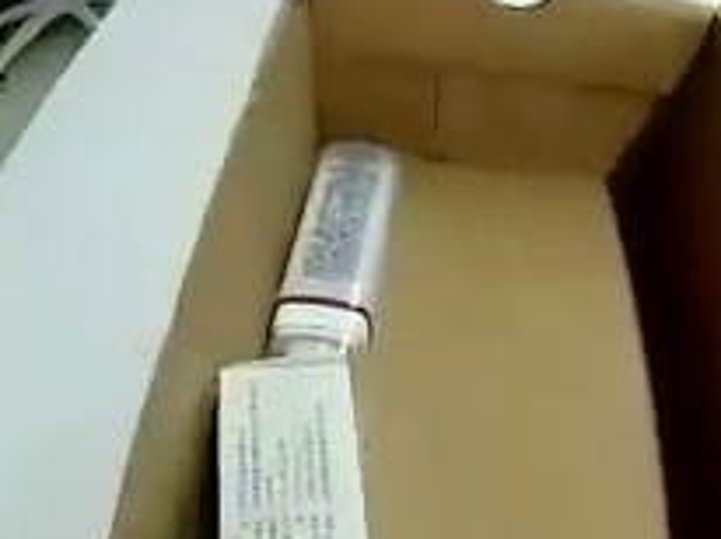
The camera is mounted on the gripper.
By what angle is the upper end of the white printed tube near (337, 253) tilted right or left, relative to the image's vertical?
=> 13° right
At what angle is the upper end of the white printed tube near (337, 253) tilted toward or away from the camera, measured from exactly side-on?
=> 46° away
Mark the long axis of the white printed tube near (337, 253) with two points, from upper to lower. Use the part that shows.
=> (362, 141) and (312, 365)
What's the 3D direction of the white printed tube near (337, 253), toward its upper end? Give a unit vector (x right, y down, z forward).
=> x=0.14, y=-0.71, z=0.69
